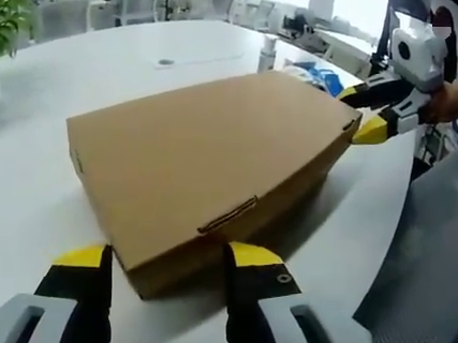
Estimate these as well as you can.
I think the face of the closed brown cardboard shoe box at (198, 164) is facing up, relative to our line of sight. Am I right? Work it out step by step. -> Normal (right, down, forward): (0.18, -0.68, -0.71)
Result: yep
